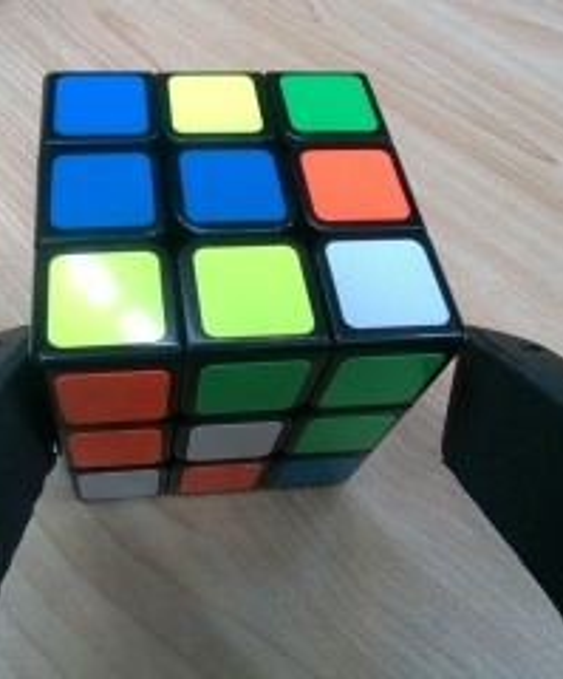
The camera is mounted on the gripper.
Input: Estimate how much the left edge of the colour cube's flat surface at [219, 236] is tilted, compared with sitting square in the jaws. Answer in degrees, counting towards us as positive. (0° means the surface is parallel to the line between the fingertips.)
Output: 2
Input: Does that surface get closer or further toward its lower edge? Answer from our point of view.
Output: closer
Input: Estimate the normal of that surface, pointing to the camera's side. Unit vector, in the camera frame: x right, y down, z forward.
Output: [0.18, -0.48, -0.86]
